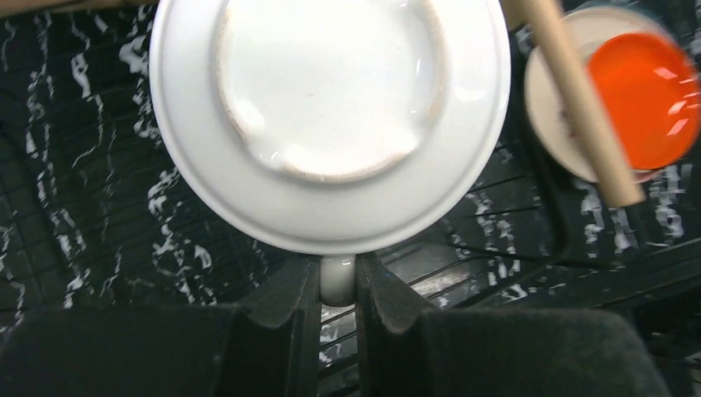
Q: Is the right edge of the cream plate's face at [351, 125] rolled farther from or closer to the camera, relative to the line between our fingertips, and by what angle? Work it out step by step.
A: Normal (right, down, forward): (0.13, 0.25, -0.96)
Line between the fingertips: (1.00, 0.00, 0.02)
Result: farther by 6°
